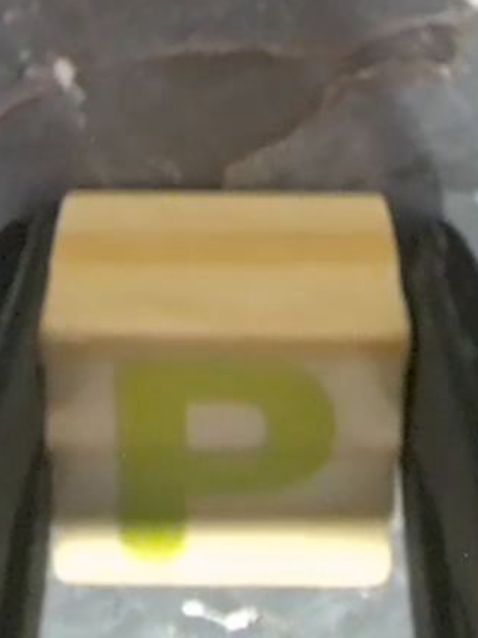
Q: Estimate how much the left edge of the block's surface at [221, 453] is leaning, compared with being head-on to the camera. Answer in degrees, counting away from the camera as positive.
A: 0
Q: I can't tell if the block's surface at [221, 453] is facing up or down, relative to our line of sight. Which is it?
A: down
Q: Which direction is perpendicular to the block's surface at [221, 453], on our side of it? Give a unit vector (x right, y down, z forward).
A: (0.02, 0.71, -0.71)
